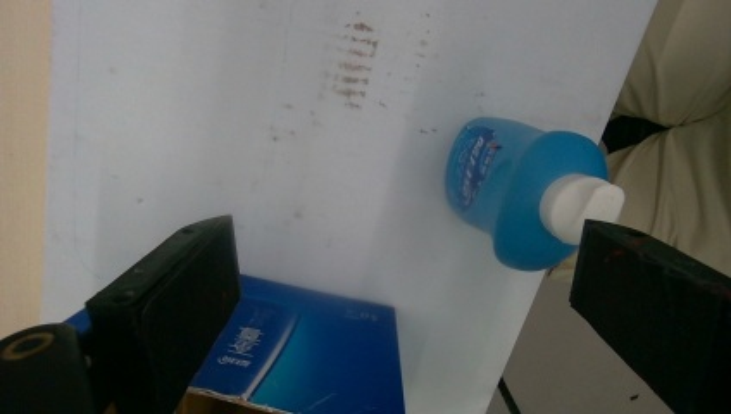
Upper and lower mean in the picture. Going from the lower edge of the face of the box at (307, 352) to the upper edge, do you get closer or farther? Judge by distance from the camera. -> farther
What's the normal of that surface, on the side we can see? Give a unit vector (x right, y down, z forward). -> [0.23, -0.93, -0.27]
